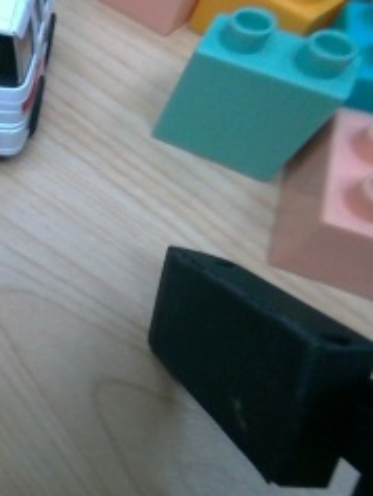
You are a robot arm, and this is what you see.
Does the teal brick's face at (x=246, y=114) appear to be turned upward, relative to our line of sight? No
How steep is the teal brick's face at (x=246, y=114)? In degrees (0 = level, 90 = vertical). 90°
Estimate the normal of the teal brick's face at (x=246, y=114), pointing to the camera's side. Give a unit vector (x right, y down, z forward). x=-0.30, y=0.73, z=-0.61
